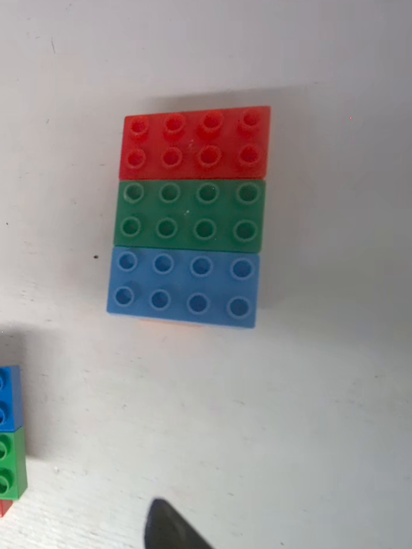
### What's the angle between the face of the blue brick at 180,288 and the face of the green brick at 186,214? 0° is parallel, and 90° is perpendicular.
2°.

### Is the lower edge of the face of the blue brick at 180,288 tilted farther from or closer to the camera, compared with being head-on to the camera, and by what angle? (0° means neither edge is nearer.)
5° closer to the camera.

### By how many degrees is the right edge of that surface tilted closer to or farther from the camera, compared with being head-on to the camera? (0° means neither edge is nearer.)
6° farther from the camera.

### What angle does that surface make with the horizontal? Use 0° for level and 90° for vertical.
2°.

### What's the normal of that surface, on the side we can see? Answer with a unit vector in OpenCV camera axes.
[0.15, -0.12, -0.98]

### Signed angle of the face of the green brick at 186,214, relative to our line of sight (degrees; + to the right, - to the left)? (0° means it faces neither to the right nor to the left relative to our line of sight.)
7

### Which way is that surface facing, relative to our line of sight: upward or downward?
Upward.

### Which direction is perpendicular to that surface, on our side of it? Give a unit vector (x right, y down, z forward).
[0.17, -0.16, -0.97]

